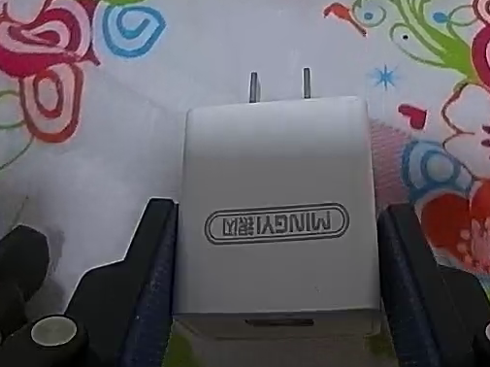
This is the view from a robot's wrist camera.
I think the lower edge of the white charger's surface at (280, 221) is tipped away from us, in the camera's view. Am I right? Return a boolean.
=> false
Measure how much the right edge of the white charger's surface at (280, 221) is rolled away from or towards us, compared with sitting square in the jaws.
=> 6 degrees towards
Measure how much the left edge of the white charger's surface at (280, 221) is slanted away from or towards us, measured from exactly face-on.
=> 6 degrees away
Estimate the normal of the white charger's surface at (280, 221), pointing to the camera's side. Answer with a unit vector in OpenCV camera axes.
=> [-0.16, -0.36, -0.92]
